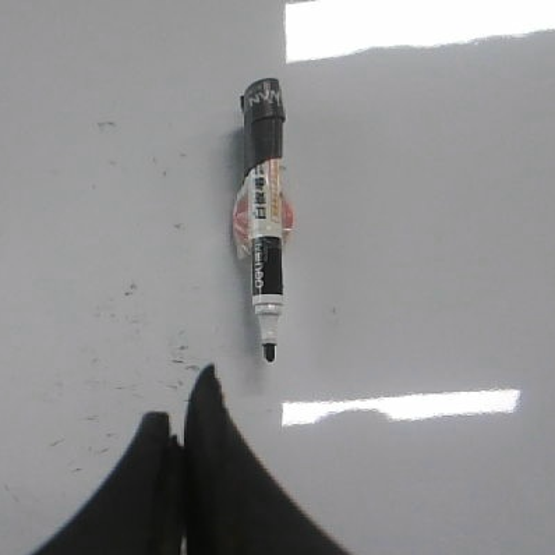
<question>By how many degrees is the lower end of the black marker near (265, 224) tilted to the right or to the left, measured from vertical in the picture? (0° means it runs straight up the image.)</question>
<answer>To the right by 2°.</answer>
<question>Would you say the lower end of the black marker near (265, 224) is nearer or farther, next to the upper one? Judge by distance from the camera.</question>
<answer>Nearer.</answer>
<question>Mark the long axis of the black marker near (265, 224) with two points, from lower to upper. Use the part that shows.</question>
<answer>(270, 361) and (260, 79)</answer>
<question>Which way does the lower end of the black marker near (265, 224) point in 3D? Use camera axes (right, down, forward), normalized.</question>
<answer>[0.04, 0.97, -0.22]</answer>
